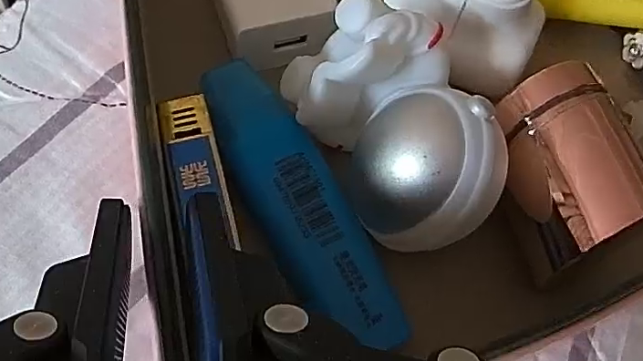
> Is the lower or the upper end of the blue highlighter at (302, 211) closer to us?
The lower end.
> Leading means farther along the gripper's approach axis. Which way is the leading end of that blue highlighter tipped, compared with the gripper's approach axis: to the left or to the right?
To the left.
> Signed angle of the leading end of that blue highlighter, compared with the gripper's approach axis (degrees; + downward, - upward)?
-36
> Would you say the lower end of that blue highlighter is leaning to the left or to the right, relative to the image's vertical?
To the right.
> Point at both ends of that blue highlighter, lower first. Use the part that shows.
(385, 356) and (215, 66)
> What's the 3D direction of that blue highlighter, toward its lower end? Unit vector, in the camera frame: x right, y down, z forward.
(0.51, 0.81, -0.28)
